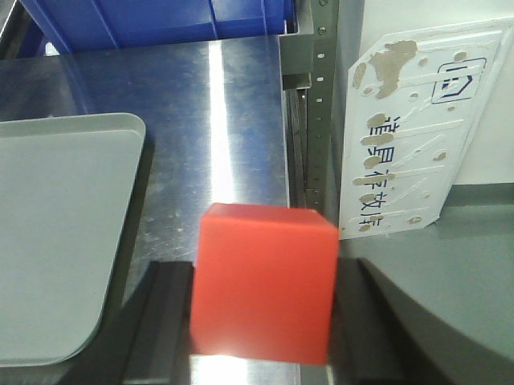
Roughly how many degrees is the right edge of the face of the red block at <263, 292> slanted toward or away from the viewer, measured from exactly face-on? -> 1° away from the viewer
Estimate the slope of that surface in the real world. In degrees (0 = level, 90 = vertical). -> 43°
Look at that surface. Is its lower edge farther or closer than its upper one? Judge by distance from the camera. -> farther
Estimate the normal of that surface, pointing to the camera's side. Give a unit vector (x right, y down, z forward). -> x=0.00, y=0.09, z=-1.00
